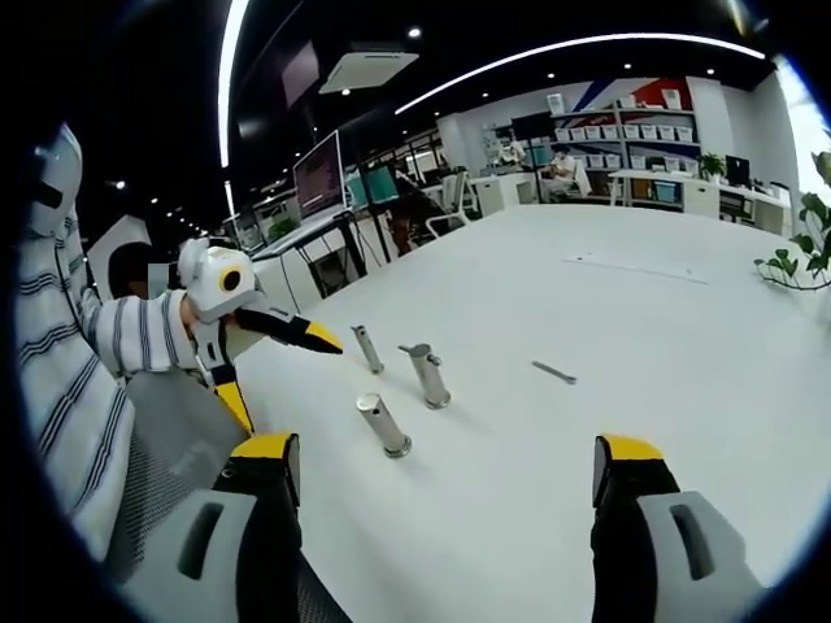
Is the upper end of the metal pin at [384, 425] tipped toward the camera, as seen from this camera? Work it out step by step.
Ends: upper [364, 394]; lower [404, 455]
Axis, lower to upper (right, down, forward): x=-0.29, y=-0.85, z=-0.44
Result: Yes.
